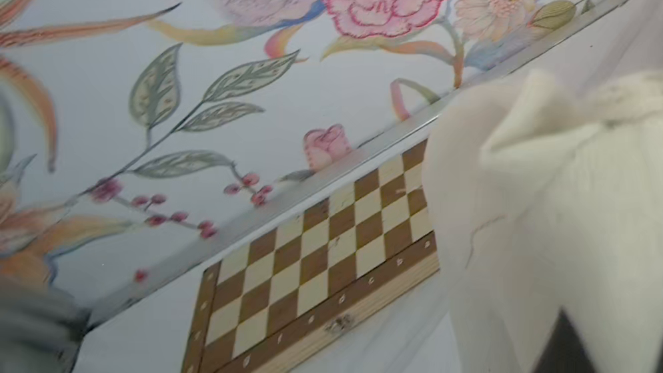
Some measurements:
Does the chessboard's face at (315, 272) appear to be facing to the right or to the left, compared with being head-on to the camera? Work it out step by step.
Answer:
Normal (right, down, forward): (-0.57, -0.47, -0.67)
Result: To the left.
